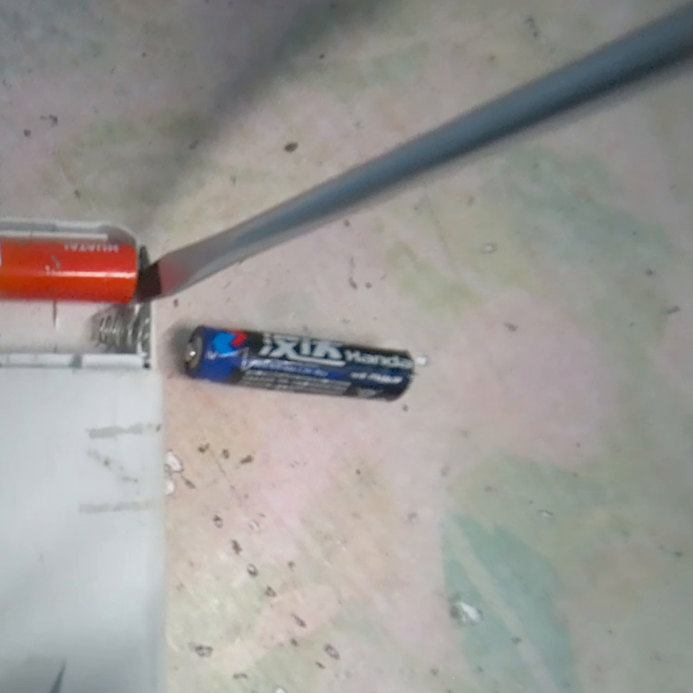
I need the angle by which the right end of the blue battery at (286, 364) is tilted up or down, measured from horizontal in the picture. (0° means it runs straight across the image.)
7° down

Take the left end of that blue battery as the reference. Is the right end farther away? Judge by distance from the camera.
Yes

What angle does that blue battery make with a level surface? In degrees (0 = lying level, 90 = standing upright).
0°

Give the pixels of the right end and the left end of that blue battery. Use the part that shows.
(412, 379) and (183, 351)

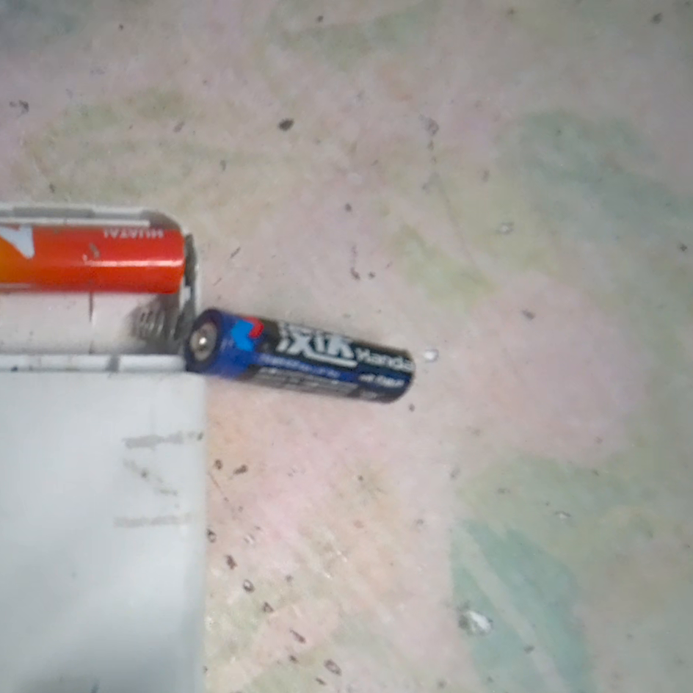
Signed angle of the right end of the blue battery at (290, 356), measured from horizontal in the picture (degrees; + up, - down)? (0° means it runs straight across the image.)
-12

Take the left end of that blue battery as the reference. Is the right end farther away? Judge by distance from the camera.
Yes

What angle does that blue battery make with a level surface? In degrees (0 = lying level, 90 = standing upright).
6°

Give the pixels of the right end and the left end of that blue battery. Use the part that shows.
(412, 381) and (185, 335)

